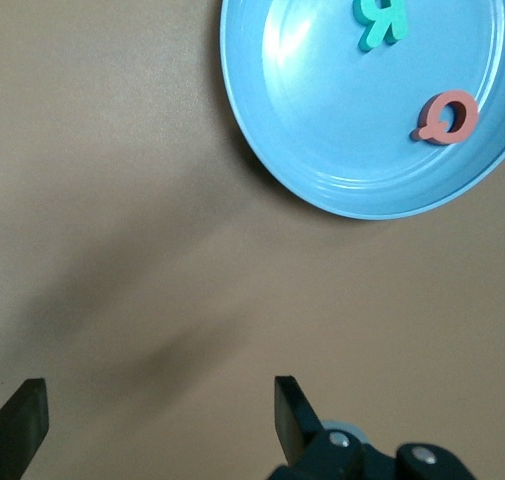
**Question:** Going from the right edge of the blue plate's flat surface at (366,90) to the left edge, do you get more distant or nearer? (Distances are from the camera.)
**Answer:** Nearer

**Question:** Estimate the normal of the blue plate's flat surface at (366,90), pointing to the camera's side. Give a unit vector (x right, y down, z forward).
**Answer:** x=0.27, y=0.21, z=-0.94

